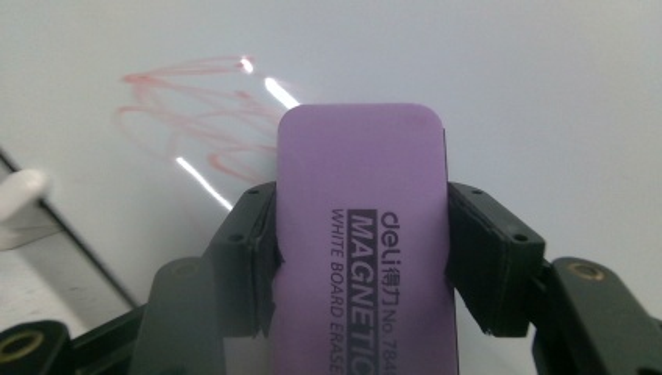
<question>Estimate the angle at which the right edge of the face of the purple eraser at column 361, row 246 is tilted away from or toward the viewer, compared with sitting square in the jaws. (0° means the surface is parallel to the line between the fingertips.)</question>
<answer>Toward by 2 degrees</answer>
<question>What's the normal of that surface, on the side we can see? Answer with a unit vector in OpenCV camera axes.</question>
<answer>x=-0.03, y=-0.13, z=-0.99</answer>
